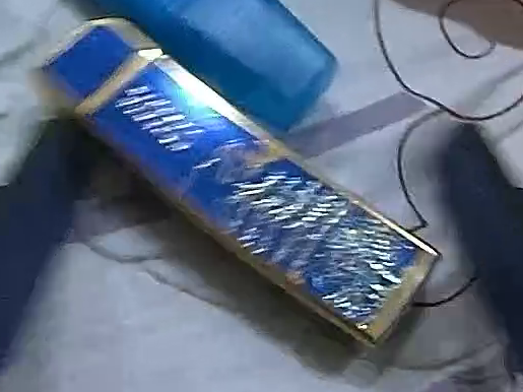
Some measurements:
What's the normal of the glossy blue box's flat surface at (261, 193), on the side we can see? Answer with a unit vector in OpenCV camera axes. (0.03, -0.31, -0.95)
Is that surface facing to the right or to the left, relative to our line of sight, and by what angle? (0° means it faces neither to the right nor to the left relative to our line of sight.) 2 degrees to the right
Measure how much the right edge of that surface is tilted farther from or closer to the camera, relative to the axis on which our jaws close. 1 degree farther from the camera
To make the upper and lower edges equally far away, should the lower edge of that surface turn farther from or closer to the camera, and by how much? turn it 18 degrees farther from the camera
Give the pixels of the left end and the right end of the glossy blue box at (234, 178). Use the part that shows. (71, 34) and (406, 309)
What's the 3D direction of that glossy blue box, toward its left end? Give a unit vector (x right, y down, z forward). (-0.76, -0.62, 0.18)
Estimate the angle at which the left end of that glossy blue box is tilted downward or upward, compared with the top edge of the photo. 39 degrees upward
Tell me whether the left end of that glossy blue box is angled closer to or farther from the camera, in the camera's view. farther from the camera
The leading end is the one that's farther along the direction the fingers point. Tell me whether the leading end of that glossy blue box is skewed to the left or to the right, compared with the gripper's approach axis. to the left
